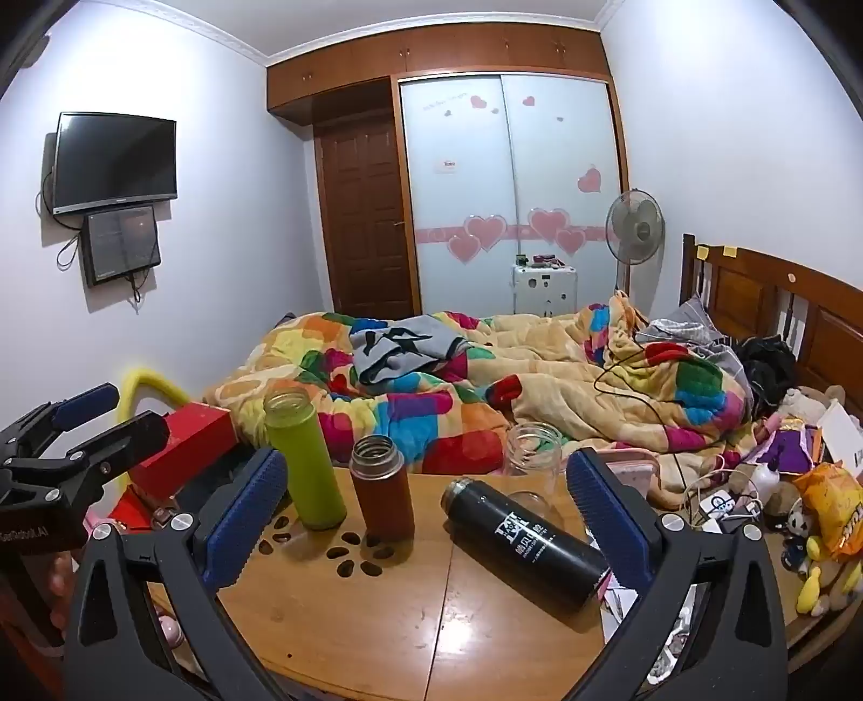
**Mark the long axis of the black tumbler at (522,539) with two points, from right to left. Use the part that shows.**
(600,585) and (445,488)

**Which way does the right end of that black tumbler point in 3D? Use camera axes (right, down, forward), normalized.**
x=0.63, y=0.20, z=-0.75

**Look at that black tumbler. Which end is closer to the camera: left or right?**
the right end

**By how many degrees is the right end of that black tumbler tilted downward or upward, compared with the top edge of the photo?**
32 deg downward

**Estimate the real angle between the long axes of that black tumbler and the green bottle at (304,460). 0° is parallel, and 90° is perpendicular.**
88 deg

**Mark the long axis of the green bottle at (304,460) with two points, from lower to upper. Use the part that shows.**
(328,529) and (285,390)

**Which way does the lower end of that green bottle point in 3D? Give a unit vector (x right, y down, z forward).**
x=0.08, y=0.95, z=0.28

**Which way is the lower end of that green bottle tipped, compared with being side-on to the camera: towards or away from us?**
away from us

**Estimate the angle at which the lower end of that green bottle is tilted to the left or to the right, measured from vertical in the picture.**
17 deg to the right

